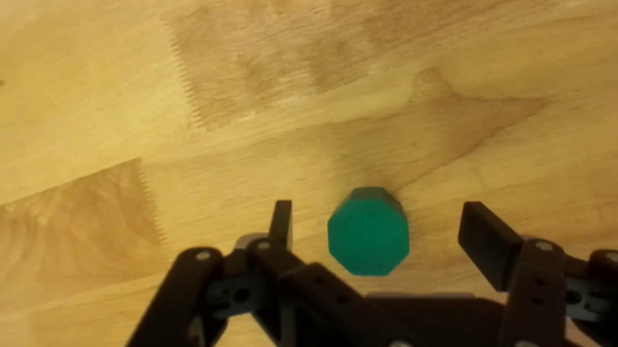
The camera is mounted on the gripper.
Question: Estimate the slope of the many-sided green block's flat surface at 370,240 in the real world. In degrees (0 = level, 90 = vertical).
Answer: 2 deg.

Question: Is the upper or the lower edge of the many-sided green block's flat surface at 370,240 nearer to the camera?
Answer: Upper.

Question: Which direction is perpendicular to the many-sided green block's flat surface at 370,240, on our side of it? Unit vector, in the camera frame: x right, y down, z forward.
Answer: x=-0.21, y=0.14, z=-0.97

